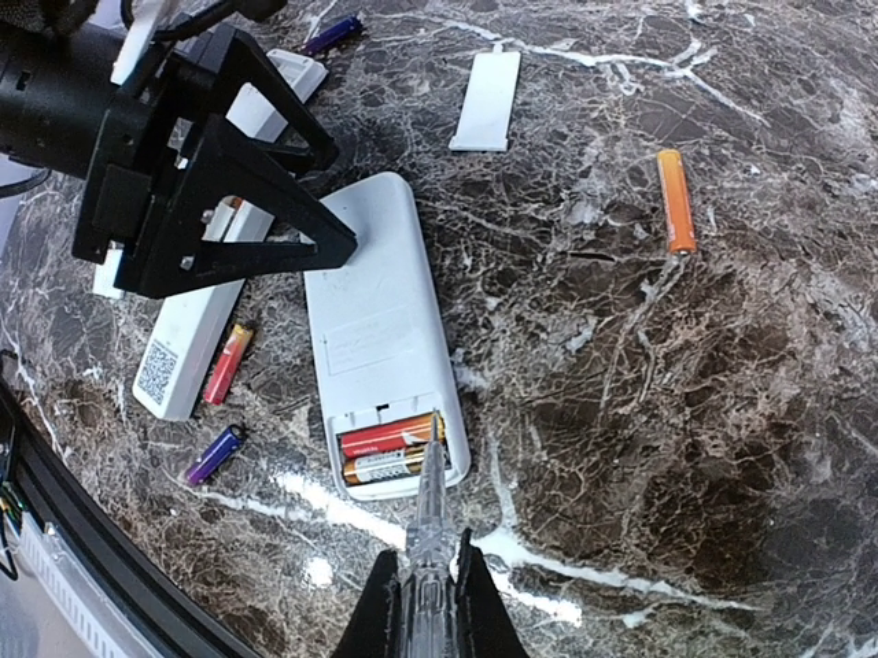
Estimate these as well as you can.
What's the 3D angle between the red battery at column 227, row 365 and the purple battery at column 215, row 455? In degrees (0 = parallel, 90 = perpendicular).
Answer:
23°
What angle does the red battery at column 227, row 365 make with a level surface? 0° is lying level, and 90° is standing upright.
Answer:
0°
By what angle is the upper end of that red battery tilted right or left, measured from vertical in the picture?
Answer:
24° right
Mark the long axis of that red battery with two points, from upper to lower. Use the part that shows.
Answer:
column 245, row 327 and column 211, row 403
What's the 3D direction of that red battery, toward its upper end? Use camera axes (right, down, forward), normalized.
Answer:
x=0.45, y=-0.89, z=0.04
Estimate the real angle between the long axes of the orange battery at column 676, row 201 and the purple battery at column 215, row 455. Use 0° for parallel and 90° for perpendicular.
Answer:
48°
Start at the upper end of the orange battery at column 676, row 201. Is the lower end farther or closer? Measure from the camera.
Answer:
closer
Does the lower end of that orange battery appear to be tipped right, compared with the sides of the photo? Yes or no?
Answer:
yes
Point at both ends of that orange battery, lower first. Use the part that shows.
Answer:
column 683, row 253 and column 668, row 149
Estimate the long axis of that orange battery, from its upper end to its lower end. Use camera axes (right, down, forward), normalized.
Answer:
x=-0.06, y=0.98, z=-0.20
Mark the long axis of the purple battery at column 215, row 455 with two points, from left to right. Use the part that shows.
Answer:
column 189, row 482 and column 242, row 428
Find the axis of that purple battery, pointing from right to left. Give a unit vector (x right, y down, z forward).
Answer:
x=-0.74, y=0.66, z=0.09
